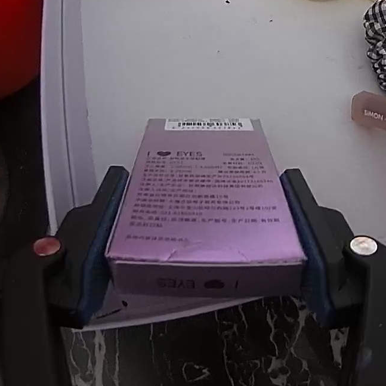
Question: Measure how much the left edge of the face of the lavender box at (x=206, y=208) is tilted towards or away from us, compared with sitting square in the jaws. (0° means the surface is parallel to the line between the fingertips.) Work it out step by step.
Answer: Normal (right, down, forward): (0.00, -0.83, -0.56)
Line between the fingertips: (1.00, 0.01, -0.01)
Result: 0 deg

